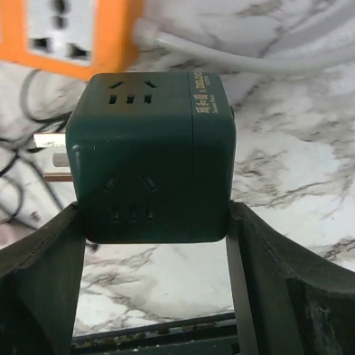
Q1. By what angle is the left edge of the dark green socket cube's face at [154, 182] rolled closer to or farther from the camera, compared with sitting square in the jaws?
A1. Closer to the camera by 1°

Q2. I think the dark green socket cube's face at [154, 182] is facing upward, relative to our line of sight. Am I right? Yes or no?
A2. No

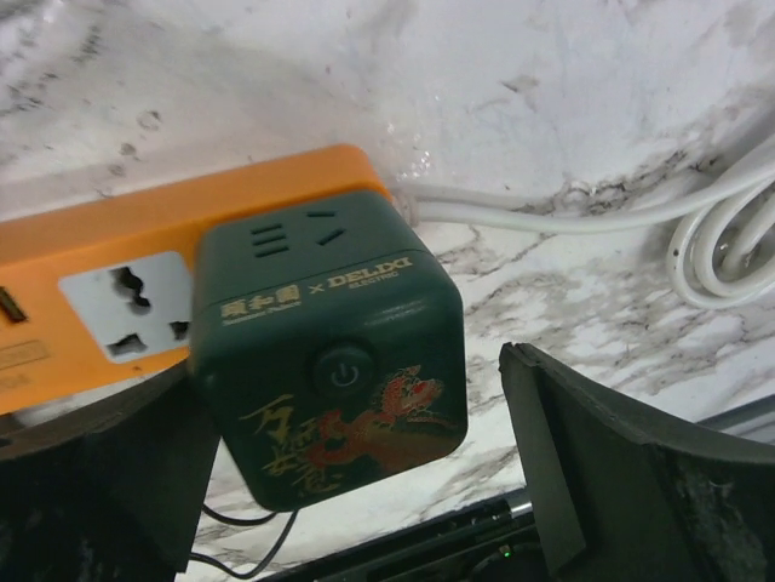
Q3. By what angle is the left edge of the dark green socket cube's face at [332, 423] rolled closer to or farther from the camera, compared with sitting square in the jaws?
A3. Closer to the camera by 16°

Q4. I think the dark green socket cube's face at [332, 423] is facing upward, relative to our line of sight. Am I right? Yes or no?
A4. No

